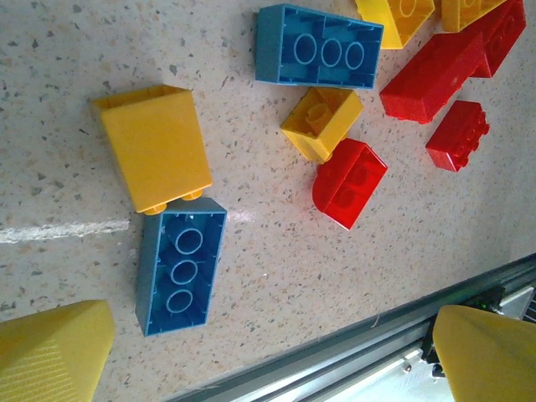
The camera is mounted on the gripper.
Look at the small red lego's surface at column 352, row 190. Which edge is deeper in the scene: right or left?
Right
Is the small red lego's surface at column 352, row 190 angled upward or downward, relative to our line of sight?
Down
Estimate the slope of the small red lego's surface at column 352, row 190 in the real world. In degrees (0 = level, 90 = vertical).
10 degrees
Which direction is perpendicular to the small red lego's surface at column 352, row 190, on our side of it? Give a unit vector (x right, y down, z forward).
(0.43, 0.26, -0.87)
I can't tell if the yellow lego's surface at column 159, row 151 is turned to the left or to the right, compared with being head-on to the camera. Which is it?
Right
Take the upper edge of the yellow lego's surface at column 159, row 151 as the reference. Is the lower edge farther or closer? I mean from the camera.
Farther
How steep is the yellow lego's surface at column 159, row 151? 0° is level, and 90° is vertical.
0 degrees
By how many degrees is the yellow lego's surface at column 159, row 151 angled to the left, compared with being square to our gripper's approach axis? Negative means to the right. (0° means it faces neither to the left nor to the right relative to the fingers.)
-34
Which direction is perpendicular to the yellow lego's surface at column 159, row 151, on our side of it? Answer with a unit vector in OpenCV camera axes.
(0.54, 0.34, -0.77)
